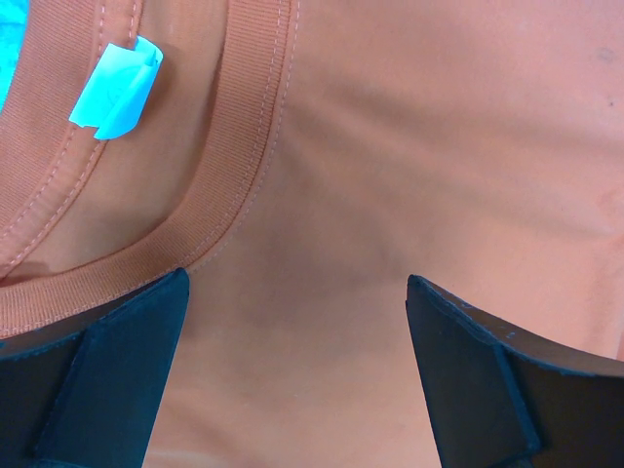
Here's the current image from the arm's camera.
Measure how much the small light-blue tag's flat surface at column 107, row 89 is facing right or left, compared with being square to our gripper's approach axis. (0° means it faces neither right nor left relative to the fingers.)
right by 21°
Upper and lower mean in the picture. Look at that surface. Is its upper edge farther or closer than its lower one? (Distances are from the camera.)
closer
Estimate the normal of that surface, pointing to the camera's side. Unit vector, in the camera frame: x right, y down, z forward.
[0.35, 0.61, -0.71]
